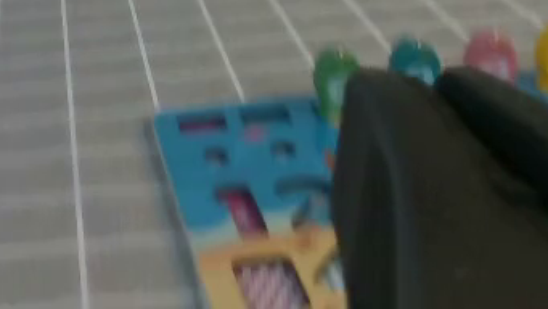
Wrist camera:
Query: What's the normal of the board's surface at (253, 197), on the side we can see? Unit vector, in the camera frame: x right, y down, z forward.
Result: [-0.02, -0.86, -0.52]
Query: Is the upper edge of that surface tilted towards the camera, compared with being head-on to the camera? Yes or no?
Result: no
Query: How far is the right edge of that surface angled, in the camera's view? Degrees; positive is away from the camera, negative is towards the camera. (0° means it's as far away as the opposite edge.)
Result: -3
